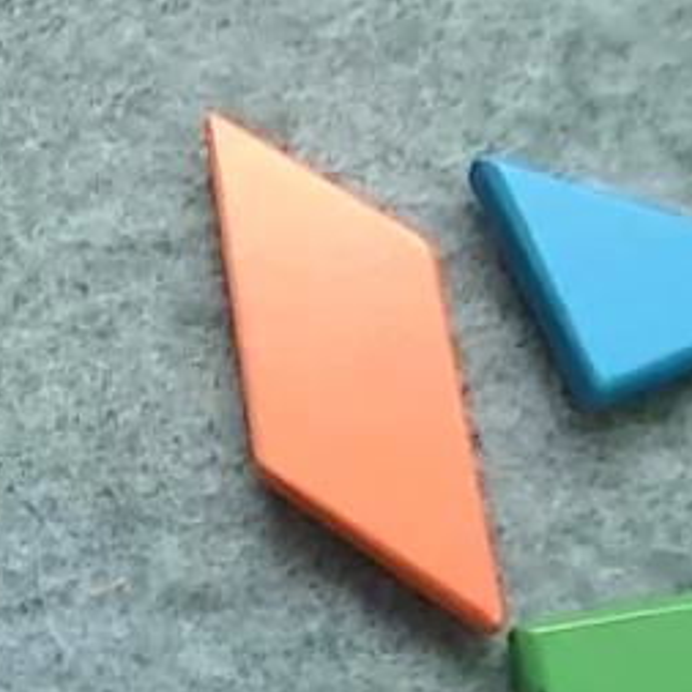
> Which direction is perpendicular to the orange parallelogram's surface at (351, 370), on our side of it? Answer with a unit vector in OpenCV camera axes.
[0.05, -0.37, -0.93]
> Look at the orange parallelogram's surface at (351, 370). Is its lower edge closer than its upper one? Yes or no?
Yes.
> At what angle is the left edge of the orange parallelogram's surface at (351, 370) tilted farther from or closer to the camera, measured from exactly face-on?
4 degrees closer to the camera.
